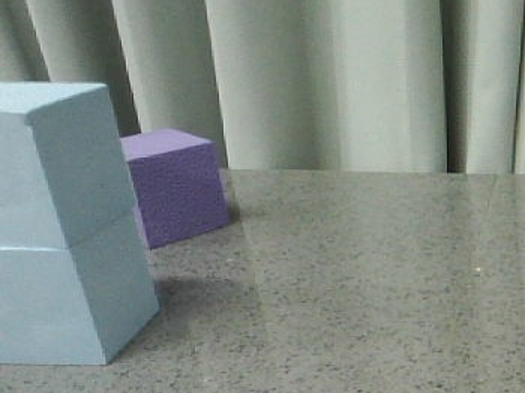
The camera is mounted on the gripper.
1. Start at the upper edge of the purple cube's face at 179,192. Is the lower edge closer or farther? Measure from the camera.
farther
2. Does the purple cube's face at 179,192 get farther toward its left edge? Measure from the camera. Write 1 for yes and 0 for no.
0
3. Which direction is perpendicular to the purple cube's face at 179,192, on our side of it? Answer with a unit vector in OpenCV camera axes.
[0.54, 0.16, -0.83]
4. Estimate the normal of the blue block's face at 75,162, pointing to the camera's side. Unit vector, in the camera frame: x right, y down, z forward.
[0.93, 0.02, -0.37]
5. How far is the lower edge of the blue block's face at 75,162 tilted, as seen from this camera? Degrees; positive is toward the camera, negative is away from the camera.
0
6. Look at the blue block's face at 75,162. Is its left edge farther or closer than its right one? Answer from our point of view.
closer
